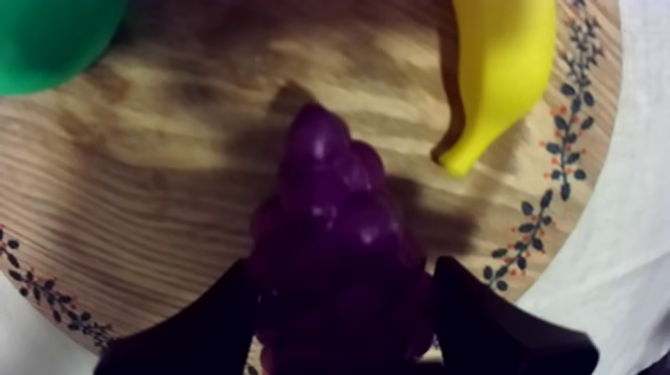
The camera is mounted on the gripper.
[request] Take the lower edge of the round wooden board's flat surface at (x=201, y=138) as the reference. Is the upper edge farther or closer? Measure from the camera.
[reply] Closer.
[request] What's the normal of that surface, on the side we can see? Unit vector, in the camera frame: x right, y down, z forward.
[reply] x=0.09, y=0.38, z=-0.92
